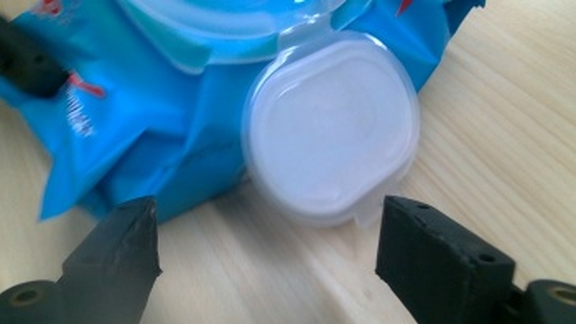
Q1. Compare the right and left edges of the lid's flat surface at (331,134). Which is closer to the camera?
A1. the left edge

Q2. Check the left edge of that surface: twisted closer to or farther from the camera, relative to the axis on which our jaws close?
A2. closer to the camera

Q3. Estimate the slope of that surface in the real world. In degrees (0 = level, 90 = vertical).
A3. 35°

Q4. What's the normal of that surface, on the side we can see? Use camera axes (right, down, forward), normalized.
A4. (0.42, -0.06, -0.90)

